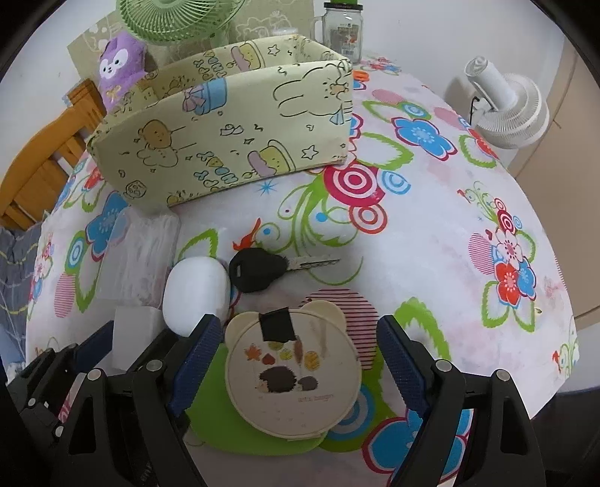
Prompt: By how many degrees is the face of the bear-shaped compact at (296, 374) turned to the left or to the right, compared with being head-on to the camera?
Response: to the left by 3°

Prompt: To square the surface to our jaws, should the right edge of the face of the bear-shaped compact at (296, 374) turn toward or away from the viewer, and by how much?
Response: turn it away from the viewer by 3°

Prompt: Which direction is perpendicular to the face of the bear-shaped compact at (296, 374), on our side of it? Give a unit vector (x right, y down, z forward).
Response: [-0.04, -0.52, -0.85]

